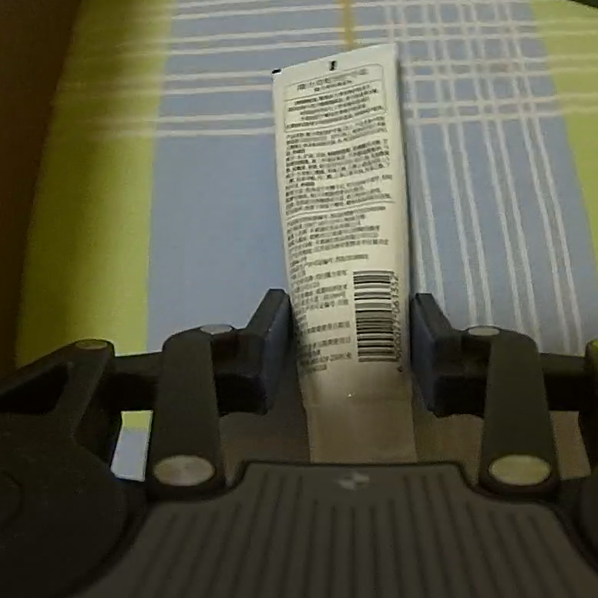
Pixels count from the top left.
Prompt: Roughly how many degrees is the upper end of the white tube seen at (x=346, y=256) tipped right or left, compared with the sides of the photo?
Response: 3° left

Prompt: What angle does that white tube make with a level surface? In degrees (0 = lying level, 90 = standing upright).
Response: 3°

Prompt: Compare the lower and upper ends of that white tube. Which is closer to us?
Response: lower

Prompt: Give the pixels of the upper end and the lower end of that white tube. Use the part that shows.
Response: (x=334, y=46) and (x=358, y=464)

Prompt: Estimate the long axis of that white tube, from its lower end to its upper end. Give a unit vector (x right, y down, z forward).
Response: x=-0.03, y=-0.98, z=0.19

